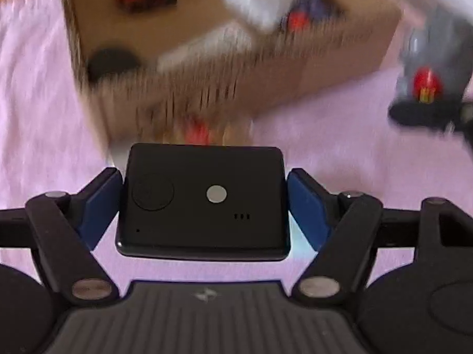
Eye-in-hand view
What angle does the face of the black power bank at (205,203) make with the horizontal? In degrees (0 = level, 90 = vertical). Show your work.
Normal (right, down, forward): x=0.05, y=-0.47, z=-0.88
Up: x=0.11, y=-0.47, z=-0.88
Result: 4°
